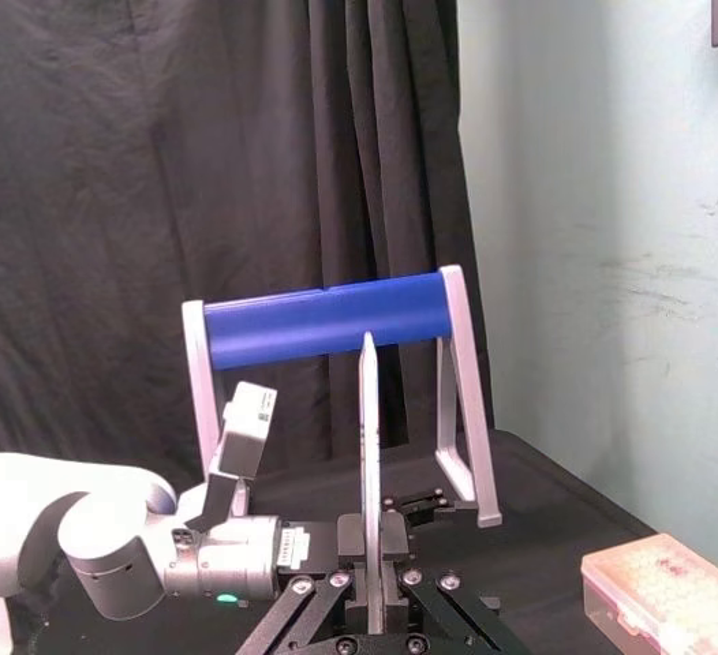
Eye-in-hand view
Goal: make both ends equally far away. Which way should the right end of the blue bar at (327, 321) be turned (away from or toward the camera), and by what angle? turn it toward the camera by 5 deg
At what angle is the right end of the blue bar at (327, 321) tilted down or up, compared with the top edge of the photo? up by 10 deg
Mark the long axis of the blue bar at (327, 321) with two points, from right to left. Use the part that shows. (447, 300) and (208, 342)
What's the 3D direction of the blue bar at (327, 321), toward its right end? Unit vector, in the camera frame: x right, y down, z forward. [0.98, -0.17, 0.13]
